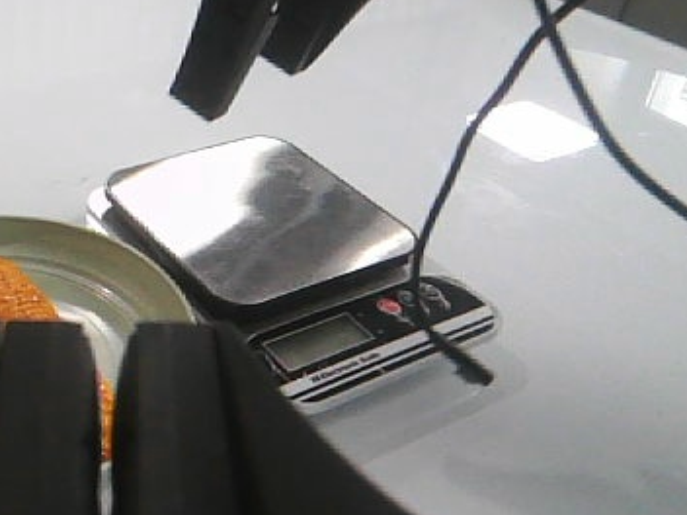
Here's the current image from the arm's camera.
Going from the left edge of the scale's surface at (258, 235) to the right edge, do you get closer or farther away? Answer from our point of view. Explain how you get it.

Normal (right, down, forward): (0.19, -0.80, -0.56)
Result: Farther away.

